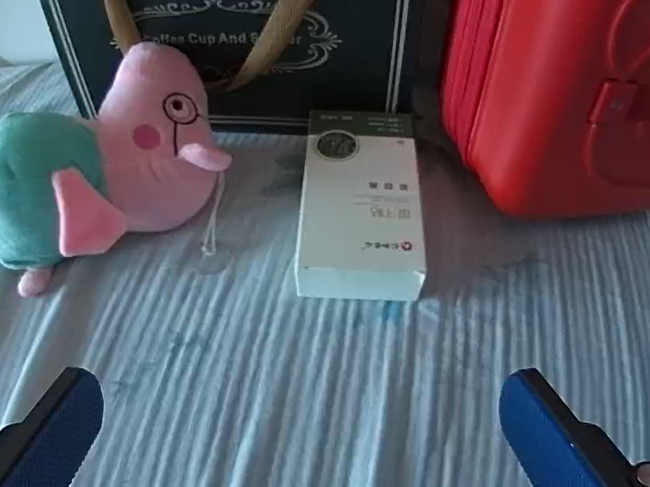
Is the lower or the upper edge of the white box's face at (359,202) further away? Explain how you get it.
Normal (right, down, forward): [0.00, -0.57, -0.82]
Result: Upper.
